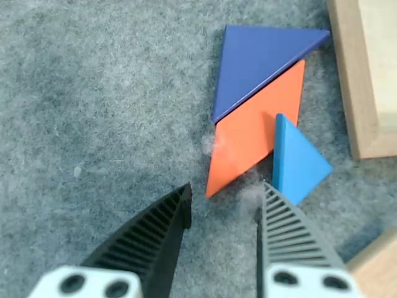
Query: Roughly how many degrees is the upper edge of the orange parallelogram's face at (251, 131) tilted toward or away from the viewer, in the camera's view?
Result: 7° away
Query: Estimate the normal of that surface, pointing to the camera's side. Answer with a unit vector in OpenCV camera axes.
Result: x=-0.16, y=-0.07, z=-0.99
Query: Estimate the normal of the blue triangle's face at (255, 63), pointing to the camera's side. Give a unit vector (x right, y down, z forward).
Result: x=-0.19, y=-0.10, z=-0.98
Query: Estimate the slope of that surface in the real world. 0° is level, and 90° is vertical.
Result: 1°
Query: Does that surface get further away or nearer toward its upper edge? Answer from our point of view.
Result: further away
